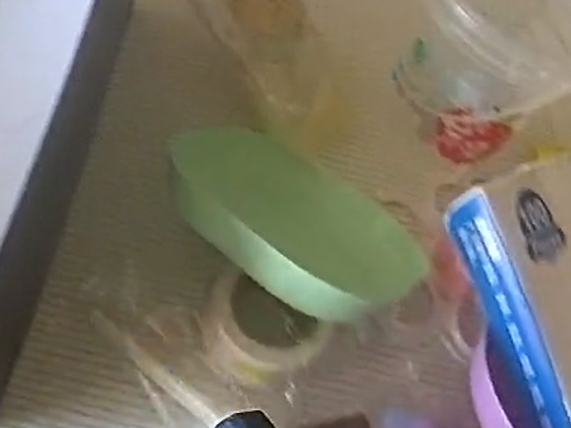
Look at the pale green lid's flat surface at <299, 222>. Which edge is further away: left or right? right
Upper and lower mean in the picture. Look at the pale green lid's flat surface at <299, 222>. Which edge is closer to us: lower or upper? lower
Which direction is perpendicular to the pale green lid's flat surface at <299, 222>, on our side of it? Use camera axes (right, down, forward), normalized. x=0.46, y=-0.79, z=-0.40
